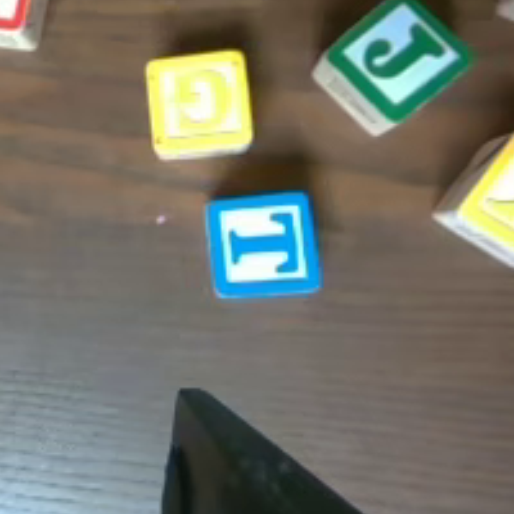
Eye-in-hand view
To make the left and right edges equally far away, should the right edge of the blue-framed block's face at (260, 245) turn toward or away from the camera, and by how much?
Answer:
Turn it toward the camera by 4 degrees.
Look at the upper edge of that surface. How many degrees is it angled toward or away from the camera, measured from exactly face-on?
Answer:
0 degrees.
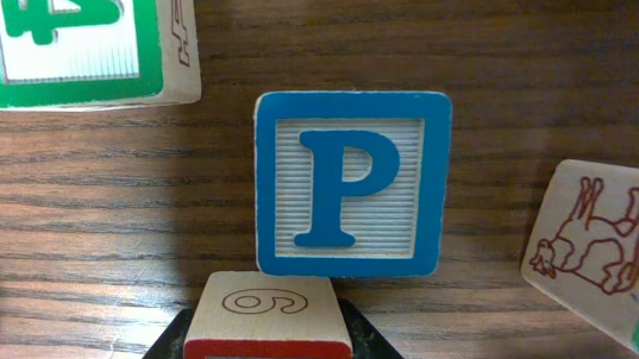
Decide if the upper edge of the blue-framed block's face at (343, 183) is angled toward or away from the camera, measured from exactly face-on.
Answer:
Toward.
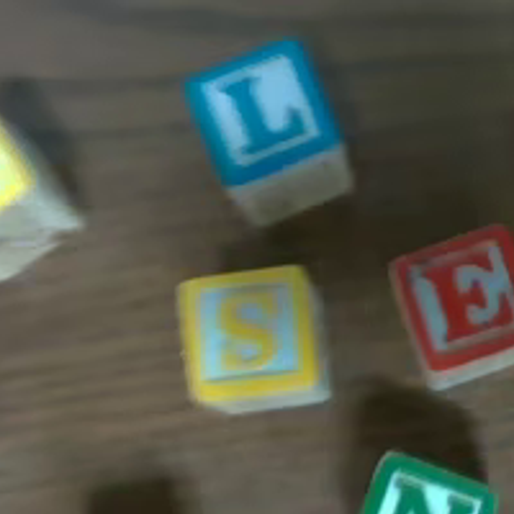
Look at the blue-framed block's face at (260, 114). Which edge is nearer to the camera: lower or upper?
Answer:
Lower.
